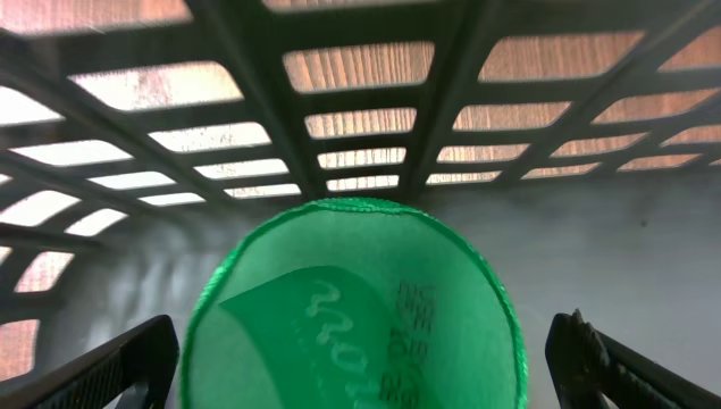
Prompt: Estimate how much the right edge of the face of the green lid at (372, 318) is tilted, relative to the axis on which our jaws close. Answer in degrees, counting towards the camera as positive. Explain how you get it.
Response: Normal (right, down, forward): x=-0.02, y=-0.18, z=-0.98
Line between the fingertips: x=1.00, y=0.01, z=-0.01
Result: 1

